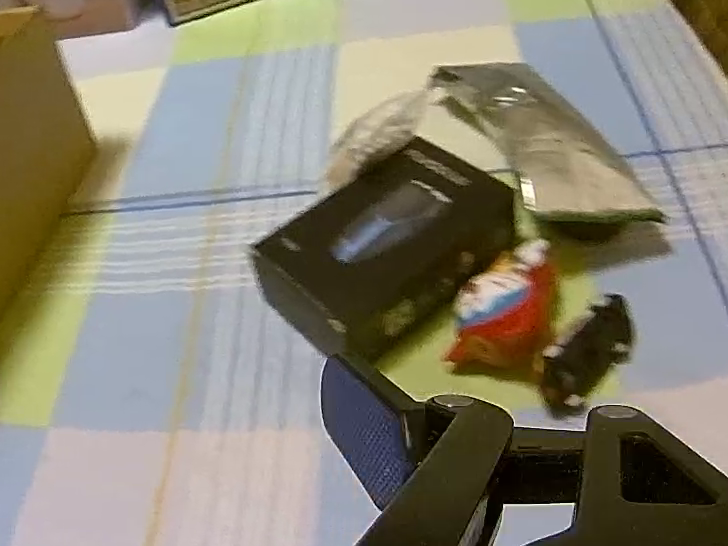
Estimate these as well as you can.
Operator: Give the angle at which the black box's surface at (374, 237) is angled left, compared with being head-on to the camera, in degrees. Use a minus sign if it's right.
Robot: 7
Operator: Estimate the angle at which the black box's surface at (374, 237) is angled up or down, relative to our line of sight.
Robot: 45 degrees up
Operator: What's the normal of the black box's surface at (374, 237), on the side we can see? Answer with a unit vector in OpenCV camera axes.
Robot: (-0.09, -0.67, -0.74)
